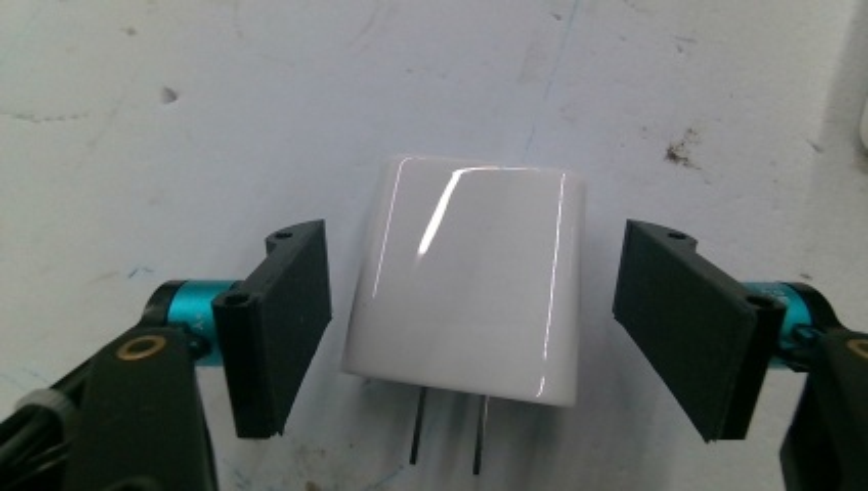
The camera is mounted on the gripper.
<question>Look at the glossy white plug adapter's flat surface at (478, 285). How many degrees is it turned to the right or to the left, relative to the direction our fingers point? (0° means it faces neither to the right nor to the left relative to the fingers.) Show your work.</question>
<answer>Normal (right, down, forward): (-0.11, -0.25, -0.96)
Fingers: (0.00, -0.30, 0.95)
Result: 7° left</answer>
